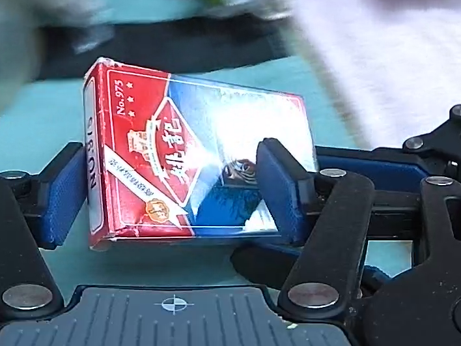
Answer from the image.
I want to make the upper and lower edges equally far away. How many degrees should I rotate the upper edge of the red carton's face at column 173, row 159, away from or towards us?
turn it towards us by 20°

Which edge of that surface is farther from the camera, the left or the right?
right

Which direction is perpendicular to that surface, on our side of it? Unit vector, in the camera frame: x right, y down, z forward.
[0.48, -0.30, -0.82]

